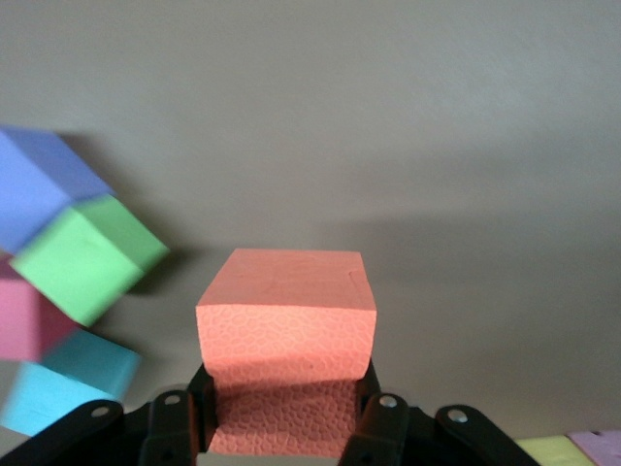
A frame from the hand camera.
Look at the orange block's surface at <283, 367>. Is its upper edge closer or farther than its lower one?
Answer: Closer.
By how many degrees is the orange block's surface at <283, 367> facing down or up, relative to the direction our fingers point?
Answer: 10 degrees down.
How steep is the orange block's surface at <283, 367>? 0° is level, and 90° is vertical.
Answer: 5 degrees.
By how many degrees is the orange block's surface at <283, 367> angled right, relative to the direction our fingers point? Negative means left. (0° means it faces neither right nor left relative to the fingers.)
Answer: -1
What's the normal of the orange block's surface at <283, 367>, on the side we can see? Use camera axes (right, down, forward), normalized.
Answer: x=-0.03, y=0.24, z=-0.97
